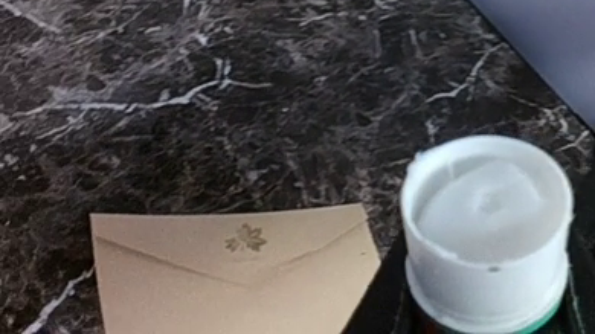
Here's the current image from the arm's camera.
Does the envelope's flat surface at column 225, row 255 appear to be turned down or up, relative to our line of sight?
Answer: Up
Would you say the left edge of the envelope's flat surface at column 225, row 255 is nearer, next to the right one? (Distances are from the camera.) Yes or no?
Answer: Yes
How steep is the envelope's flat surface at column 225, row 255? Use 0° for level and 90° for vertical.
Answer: 2 degrees
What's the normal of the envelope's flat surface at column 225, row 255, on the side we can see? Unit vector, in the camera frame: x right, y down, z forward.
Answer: [0.34, -0.41, -0.85]
